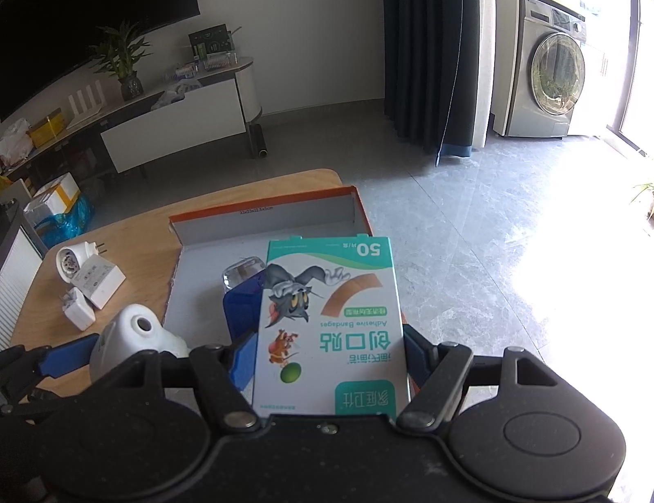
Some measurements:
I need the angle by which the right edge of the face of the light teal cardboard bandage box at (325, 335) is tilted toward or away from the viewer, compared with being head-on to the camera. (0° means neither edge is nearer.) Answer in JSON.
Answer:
{"direction": "toward", "degrees": 3}
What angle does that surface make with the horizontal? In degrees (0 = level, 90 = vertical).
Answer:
6°.
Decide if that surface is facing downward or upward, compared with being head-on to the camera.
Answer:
Up.
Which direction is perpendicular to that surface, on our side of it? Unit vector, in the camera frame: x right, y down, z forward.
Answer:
[-0.04, -0.62, -0.79]
